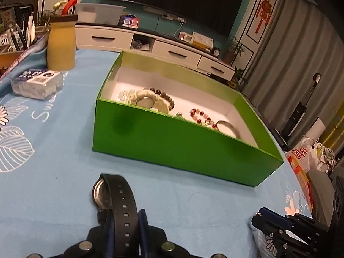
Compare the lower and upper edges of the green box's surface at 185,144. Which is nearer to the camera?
upper

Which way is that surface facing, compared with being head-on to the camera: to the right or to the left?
right

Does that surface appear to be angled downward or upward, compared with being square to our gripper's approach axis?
down

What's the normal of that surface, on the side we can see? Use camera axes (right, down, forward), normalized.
x=0.09, y=0.64, z=-0.77

